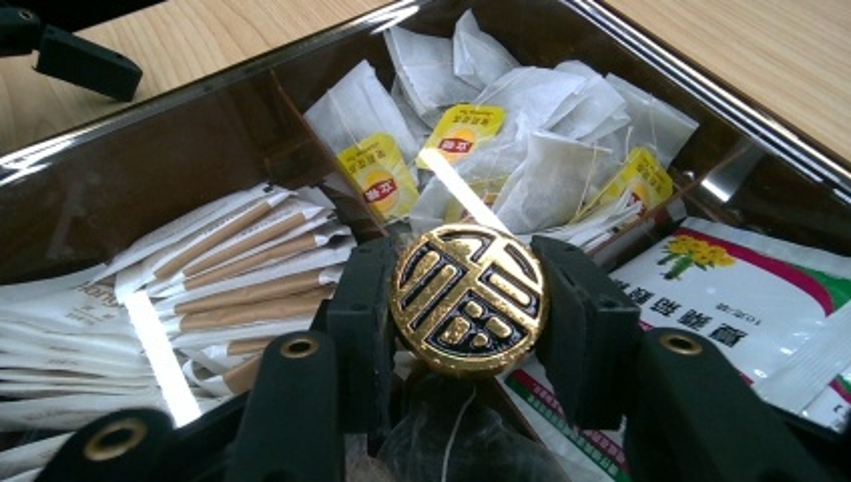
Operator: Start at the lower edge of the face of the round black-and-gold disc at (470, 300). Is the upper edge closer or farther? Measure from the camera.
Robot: Farther
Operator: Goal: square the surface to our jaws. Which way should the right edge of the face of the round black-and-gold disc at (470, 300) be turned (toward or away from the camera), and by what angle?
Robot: Turn it away from the camera by 5°
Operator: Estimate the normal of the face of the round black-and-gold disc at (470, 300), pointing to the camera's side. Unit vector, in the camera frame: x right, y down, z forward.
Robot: [-0.08, -0.54, -0.84]
